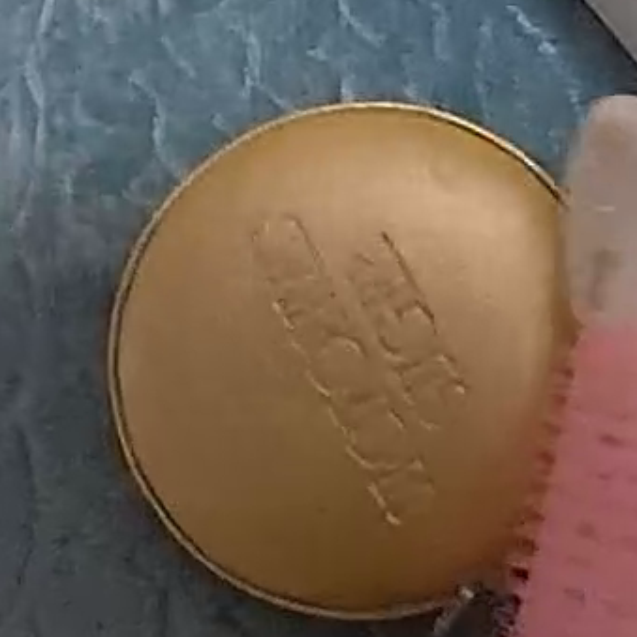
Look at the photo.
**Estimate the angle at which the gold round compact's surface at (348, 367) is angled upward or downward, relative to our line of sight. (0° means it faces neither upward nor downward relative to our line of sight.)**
5 degrees up.

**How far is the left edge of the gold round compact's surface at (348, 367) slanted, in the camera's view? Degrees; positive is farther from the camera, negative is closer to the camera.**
6

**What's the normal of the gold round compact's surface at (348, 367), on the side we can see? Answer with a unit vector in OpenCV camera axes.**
[-0.13, -0.12, -0.98]

